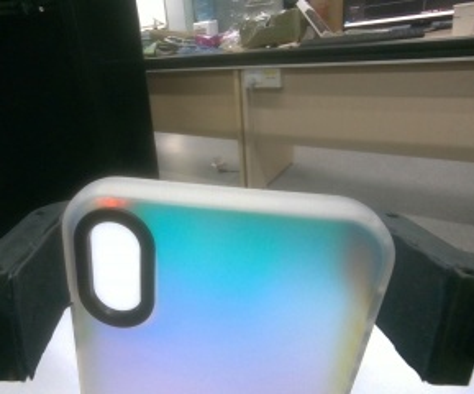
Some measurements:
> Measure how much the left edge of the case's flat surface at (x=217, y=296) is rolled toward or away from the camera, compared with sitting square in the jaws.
Away by 5 degrees.
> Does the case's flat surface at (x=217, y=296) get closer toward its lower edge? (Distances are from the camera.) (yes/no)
No.
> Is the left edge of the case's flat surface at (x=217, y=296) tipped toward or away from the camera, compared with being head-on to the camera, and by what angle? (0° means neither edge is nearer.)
Toward by 1 degree.
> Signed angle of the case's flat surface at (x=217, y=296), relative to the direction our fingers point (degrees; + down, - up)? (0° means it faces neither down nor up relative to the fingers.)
1
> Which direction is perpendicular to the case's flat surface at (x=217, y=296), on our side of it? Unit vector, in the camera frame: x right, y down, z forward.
x=0.07, y=0.32, z=-0.94
